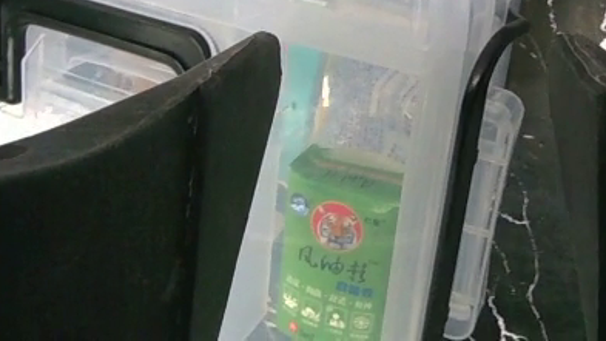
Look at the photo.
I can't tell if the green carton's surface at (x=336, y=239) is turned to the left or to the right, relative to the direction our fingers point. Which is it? Left.
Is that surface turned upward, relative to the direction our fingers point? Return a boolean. True
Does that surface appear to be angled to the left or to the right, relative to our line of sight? Left.
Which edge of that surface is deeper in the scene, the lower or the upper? Lower.
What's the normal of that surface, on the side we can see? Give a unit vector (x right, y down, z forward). x=-0.46, y=0.45, z=-0.77
